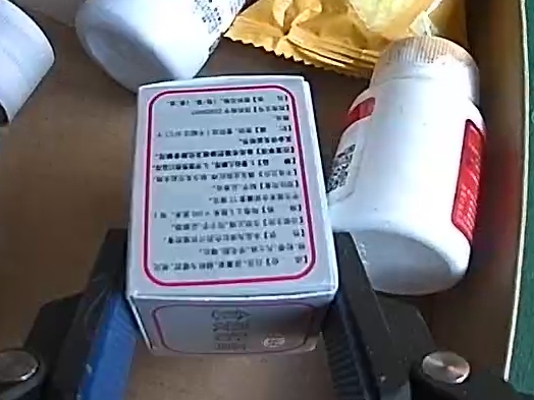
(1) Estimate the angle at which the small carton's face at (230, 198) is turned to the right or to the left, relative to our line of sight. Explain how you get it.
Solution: Normal (right, down, forward): [-0.01, -0.49, -0.87]
Result: Left by 4°.
